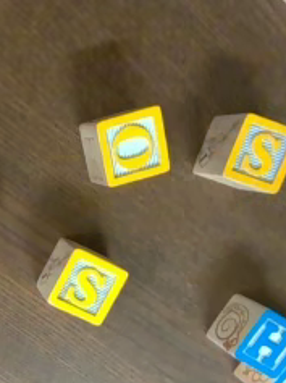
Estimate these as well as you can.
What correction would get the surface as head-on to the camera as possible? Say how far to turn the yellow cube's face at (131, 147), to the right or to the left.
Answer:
Turn it left by 20 deg.
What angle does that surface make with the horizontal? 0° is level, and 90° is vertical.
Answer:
1 deg.
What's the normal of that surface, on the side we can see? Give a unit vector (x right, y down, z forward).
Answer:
x=0.36, y=0.11, z=-0.93
